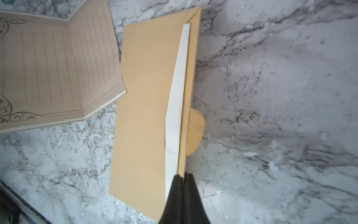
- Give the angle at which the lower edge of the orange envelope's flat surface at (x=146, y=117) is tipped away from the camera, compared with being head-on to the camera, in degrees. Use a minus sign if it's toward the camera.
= -1
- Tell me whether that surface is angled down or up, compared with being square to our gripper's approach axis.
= up
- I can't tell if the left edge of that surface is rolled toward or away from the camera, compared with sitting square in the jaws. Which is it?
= away from the camera
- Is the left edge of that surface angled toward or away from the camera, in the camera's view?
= away from the camera
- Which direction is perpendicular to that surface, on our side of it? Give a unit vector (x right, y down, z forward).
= x=-0.43, y=-0.04, z=-0.90
